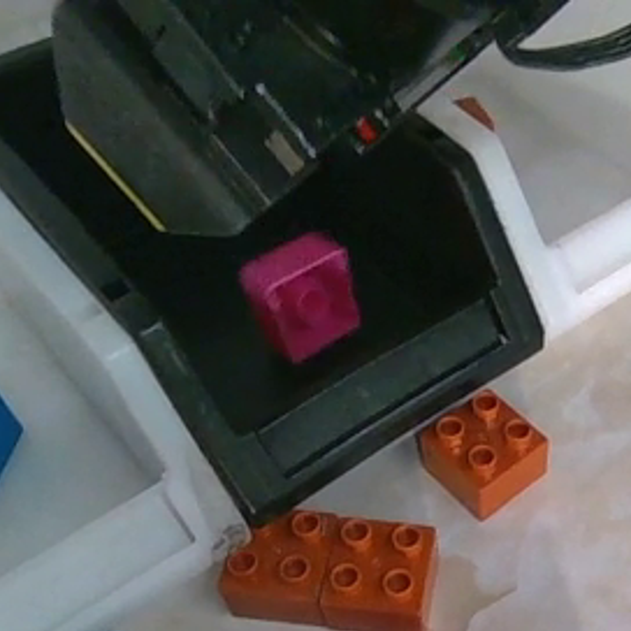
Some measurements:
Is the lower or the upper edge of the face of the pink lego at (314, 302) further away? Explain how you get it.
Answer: Normal (right, down, forward): (0.35, 0.43, -0.83)
Result: Lower
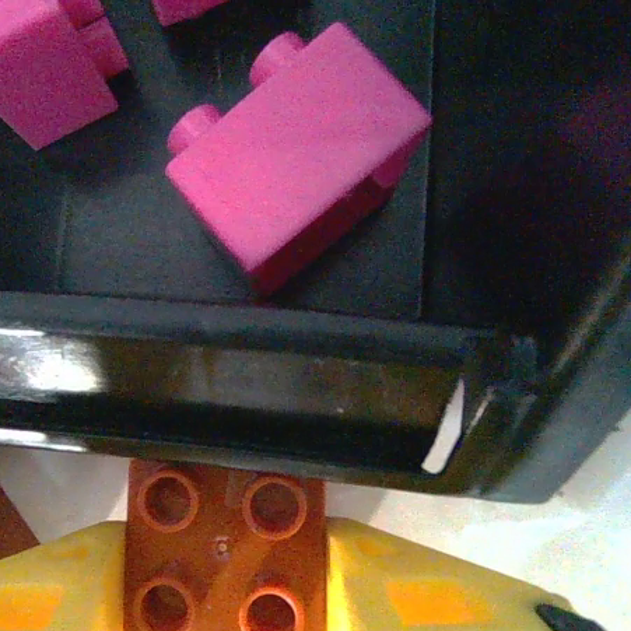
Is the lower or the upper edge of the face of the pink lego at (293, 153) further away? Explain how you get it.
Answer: Normal (right, down, forward): (0.05, -0.09, -0.99)
Result: Upper
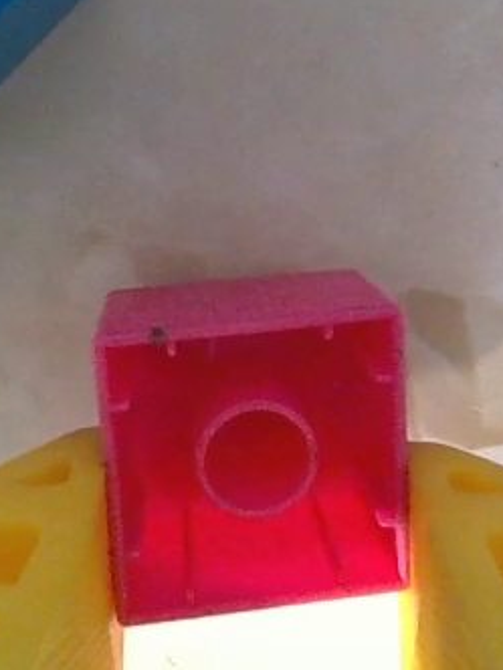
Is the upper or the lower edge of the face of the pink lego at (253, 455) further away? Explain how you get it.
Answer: Normal (right, down, forward): (0.10, 0.13, -0.99)
Result: Lower
